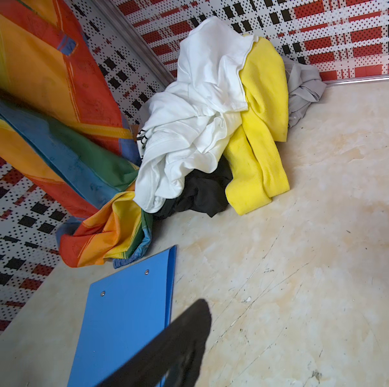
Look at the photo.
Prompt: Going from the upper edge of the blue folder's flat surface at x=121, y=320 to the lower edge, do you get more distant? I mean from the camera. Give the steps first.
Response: Normal (right, down, forward): [-0.63, -0.52, -0.58]
Result: No.

